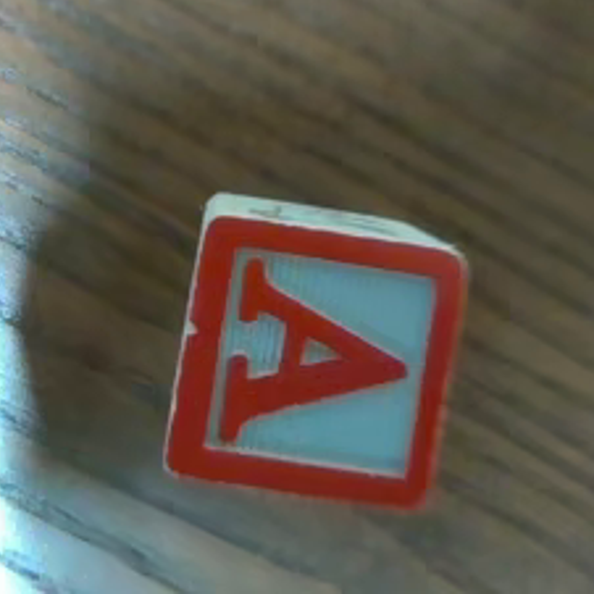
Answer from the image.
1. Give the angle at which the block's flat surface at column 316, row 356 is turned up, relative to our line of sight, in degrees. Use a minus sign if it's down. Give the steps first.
Normal (right, down, forward): [0.10, 0.23, -0.97]
Result: -17
